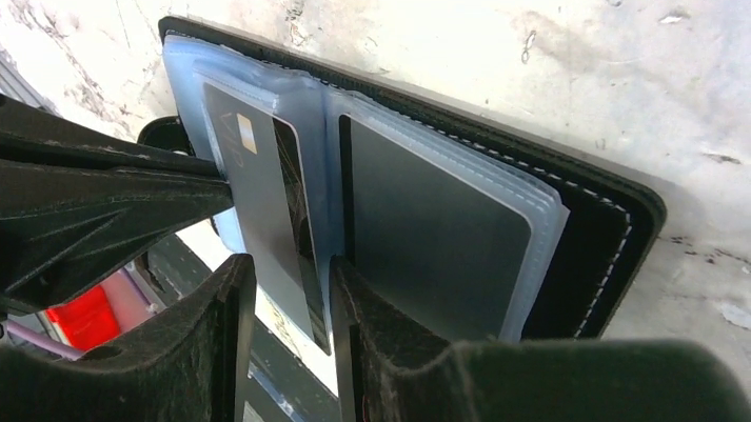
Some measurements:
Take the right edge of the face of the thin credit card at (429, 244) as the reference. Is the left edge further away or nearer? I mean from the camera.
Further away
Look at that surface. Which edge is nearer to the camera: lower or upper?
Upper
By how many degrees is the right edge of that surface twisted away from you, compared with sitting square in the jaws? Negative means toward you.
-49
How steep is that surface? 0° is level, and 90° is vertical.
3 degrees
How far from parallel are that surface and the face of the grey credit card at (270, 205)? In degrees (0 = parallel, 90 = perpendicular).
1 degree
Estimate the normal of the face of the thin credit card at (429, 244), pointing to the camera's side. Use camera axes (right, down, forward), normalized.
x=-0.68, y=0.46, z=-0.57
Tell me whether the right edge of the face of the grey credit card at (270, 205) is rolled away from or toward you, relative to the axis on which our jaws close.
Toward
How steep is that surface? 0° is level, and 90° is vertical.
4 degrees
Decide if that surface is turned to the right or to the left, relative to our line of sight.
Left
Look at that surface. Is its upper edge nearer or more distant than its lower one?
Nearer
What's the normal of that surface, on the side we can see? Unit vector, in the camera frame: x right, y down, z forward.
x=-0.69, y=0.45, z=-0.57
